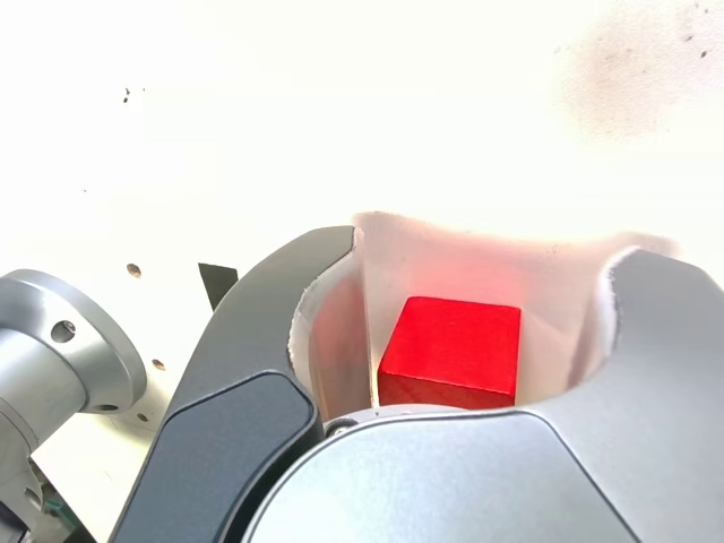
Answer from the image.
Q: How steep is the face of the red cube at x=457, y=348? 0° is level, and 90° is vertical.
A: 87 degrees
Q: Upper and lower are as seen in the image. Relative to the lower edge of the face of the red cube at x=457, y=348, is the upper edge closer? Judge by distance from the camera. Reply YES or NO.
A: NO
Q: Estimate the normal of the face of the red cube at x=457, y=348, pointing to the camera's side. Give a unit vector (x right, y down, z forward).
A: [-0.06, -0.86, -0.50]
